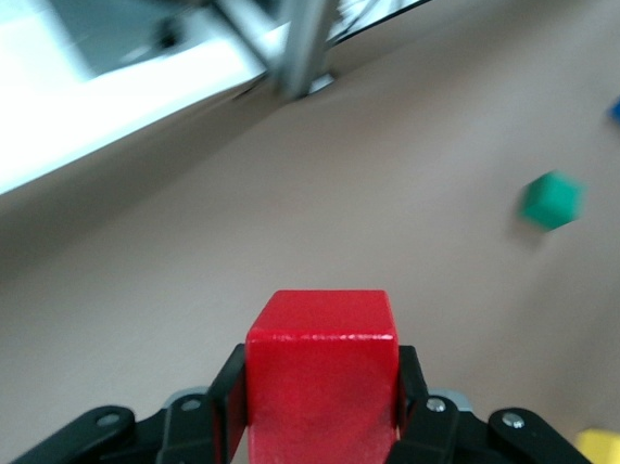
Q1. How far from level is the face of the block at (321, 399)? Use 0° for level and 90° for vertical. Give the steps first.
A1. Normal (right, down, forward): [-0.07, 0.15, -0.99]
Up: [0.21, -0.31, -0.93]
Result: 31 degrees

